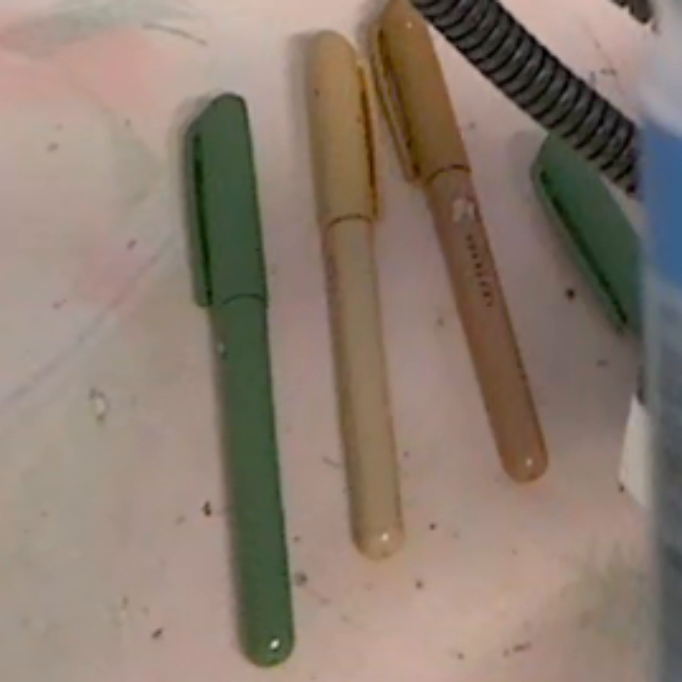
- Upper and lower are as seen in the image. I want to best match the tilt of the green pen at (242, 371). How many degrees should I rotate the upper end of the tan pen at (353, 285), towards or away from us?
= Turn it 2° away from us.
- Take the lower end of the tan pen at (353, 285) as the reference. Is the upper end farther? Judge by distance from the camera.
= Yes.
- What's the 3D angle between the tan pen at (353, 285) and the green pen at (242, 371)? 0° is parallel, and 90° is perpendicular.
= 3°.
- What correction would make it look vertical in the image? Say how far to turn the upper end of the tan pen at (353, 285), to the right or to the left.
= Turn it 5° right.
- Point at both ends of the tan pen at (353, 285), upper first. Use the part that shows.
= (329, 31) and (379, 556)
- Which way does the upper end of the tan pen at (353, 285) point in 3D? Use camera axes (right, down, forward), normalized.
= (-0.12, -0.89, 0.44)
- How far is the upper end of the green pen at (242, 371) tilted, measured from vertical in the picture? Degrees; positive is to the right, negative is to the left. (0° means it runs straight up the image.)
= -6
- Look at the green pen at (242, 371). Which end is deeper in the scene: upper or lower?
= Upper.
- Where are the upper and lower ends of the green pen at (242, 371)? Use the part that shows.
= (215, 96) and (271, 665)
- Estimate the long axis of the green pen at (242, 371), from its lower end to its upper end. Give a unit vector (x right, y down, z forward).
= (-0.16, -0.87, 0.48)
